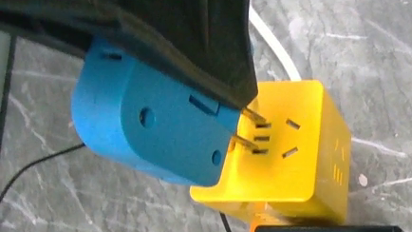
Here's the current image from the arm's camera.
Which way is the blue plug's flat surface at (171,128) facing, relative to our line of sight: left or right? Right
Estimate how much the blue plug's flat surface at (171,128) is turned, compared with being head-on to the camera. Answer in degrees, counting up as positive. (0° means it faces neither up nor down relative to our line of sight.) -6
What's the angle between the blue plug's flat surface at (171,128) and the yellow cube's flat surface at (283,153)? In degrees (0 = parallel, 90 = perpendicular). 85°
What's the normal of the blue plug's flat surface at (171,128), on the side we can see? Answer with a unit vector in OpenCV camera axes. [0.78, 0.06, -0.63]
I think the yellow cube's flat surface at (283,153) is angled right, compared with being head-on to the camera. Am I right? No
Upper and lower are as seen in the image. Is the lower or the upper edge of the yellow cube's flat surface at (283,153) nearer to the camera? The lower edge
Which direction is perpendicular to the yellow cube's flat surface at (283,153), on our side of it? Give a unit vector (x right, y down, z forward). [-0.49, -0.38, -0.78]
